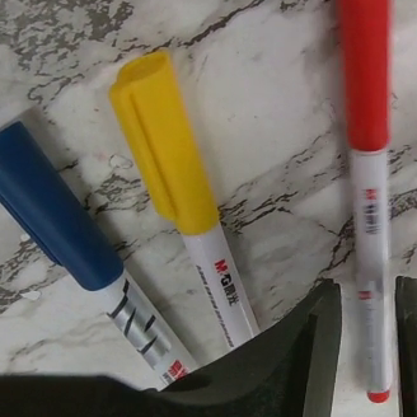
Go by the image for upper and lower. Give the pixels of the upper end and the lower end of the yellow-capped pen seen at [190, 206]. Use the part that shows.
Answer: [126, 59] and [248, 340]
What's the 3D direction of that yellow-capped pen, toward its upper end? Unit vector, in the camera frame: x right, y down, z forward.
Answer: [-0.32, -0.82, -0.48]
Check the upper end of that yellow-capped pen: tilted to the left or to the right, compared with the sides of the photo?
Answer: left
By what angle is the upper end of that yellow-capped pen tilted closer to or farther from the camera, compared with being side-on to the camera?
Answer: 30 deg closer
